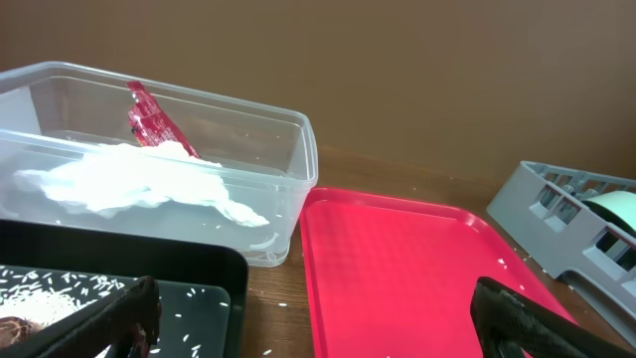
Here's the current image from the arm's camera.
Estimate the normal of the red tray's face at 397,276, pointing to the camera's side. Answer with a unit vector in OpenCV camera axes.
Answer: (0.25, -0.83, -0.49)
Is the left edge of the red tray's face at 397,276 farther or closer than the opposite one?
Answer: closer
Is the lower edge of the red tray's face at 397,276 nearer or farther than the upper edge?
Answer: nearer
